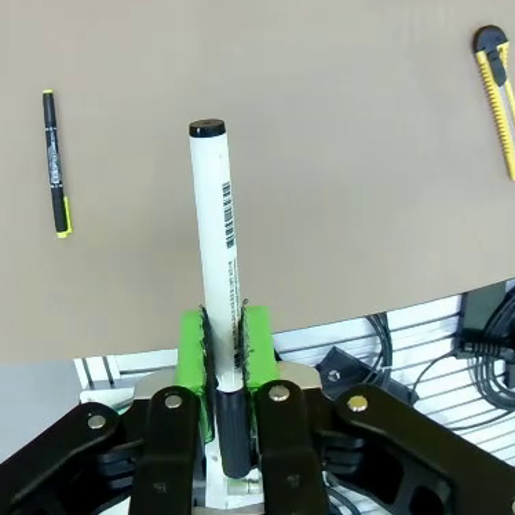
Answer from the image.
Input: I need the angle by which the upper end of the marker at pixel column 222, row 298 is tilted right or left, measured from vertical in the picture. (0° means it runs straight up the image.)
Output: 5 degrees left
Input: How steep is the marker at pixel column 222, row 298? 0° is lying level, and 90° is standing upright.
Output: 6 degrees
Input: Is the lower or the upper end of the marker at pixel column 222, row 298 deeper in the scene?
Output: Lower
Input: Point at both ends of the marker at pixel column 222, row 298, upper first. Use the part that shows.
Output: column 205, row 119 and column 238, row 477
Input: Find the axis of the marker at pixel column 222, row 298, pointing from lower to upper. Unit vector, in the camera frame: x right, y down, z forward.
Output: x=-0.06, y=-0.92, z=-0.40
